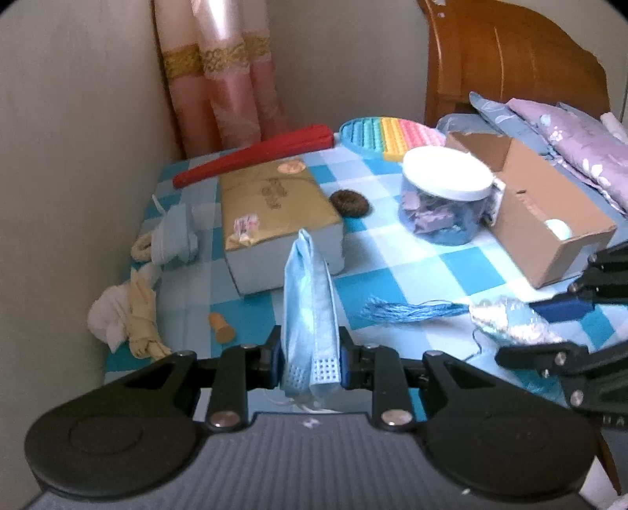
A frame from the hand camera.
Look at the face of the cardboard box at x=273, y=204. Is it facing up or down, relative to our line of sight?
Up.
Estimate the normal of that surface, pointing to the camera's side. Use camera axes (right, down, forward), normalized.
x=-0.04, y=-0.71, z=-0.70
